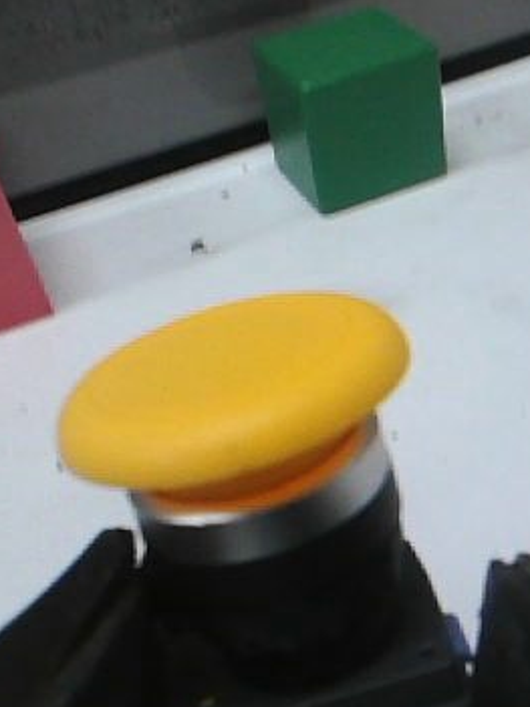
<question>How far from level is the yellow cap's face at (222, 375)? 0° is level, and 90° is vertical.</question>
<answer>10 degrees</answer>
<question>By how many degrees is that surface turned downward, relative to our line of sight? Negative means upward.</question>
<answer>-63</answer>
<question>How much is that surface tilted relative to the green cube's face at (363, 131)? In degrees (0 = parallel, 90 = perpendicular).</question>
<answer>80 degrees</answer>
